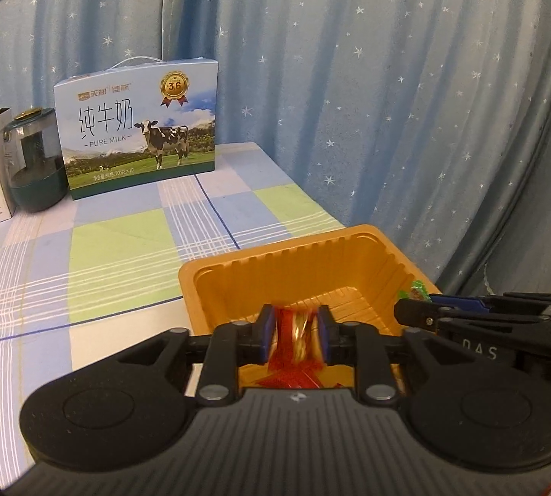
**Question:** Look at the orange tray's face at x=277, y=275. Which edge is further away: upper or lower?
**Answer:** The lower edge.

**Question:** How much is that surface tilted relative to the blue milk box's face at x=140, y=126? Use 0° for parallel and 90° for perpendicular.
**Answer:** 14 degrees.

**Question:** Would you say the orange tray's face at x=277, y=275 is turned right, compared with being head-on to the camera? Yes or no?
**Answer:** Yes.

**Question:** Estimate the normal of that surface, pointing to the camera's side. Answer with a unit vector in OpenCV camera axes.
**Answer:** x=0.41, y=0.39, z=-0.82

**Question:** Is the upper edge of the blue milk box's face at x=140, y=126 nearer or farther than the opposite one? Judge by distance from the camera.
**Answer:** Nearer.

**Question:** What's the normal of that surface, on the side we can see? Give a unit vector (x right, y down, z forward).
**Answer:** x=0.45, y=0.58, z=-0.68

